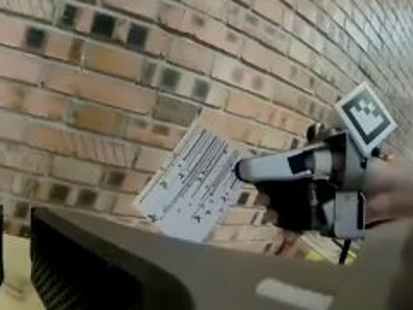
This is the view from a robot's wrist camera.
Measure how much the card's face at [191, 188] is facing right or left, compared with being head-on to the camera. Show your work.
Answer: Normal (right, down, forward): [0.25, -0.16, -0.96]
Result: Right by 12°
